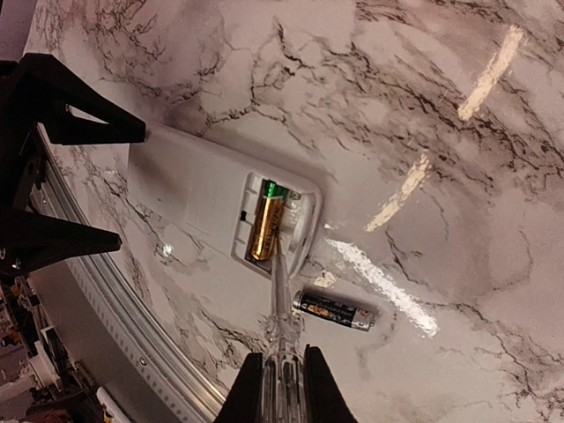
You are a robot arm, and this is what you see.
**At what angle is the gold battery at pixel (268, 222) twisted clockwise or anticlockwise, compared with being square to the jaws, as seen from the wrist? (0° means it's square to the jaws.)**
clockwise by 12 deg

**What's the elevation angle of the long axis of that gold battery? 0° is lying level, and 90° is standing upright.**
0 deg

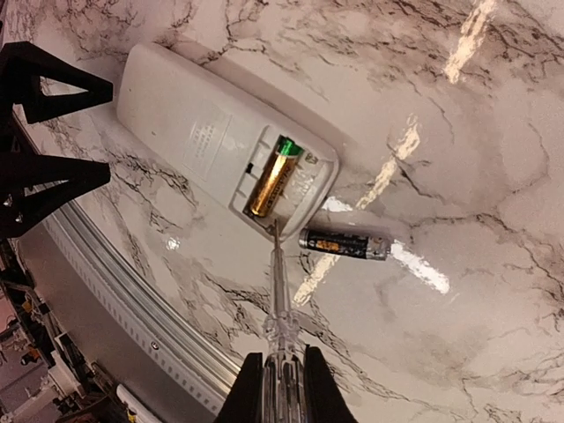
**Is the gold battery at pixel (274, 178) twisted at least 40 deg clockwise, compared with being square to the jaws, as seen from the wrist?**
no

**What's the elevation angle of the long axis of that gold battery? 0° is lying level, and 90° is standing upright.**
2 deg

